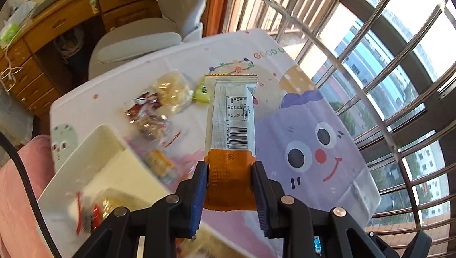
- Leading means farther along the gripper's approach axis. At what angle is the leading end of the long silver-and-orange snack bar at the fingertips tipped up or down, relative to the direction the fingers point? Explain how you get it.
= Ends: upper 232,72; lower 230,211
Axis, lower to upper (right, down, forward): x=0.03, y=-0.87, z=0.50
Fingers: x=-0.02, y=-0.30, z=0.95
Result: 43° up
